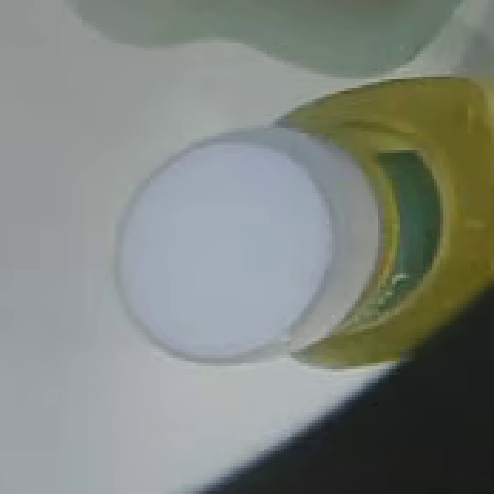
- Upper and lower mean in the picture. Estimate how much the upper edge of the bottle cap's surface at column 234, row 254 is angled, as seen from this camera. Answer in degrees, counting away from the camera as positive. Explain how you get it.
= Normal (right, down, forward): [-0.37, 0.05, -0.93]
Result: -3
